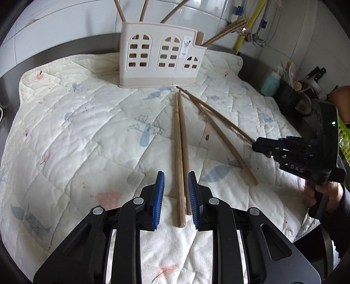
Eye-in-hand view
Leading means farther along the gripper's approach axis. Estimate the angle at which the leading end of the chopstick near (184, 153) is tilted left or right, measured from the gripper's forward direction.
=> 1° left
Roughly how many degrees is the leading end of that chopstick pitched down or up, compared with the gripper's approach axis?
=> 34° up
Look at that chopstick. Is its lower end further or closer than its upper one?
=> closer
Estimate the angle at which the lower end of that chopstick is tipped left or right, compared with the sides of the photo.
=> 4° right
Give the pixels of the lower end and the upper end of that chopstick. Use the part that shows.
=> (188, 215) and (179, 91)
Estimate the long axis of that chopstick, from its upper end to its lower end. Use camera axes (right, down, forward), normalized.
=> x=0.01, y=0.76, z=-0.65
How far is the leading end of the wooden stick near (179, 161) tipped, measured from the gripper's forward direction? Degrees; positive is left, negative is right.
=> 2
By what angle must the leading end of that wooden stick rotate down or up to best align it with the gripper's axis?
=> turn it 34° down
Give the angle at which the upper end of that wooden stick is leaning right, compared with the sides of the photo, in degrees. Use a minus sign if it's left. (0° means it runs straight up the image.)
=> -3
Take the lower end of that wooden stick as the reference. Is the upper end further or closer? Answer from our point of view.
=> further
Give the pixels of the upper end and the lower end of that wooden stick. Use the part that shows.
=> (175, 95) and (182, 227)
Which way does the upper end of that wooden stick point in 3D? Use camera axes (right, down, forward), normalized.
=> x=-0.02, y=-0.76, z=0.65
